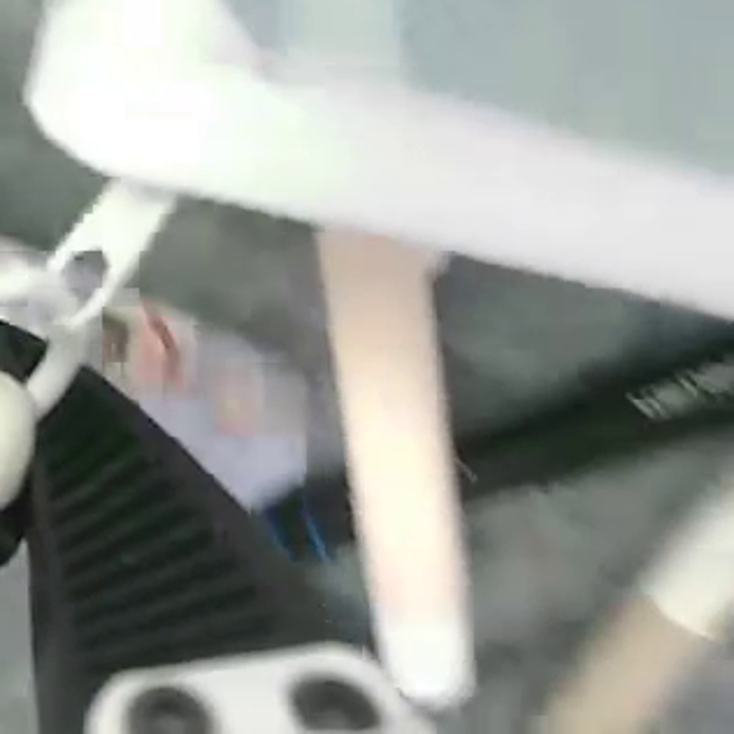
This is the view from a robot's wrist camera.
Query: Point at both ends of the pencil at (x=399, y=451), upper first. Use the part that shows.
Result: (x=365, y=226) and (x=436, y=704)
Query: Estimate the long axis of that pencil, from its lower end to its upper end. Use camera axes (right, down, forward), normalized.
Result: (-0.11, -0.89, -0.43)
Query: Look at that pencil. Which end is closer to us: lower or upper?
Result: The upper end
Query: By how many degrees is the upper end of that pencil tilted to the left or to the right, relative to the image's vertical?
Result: 8 degrees to the left
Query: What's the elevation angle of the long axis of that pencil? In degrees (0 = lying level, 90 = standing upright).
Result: 4 degrees
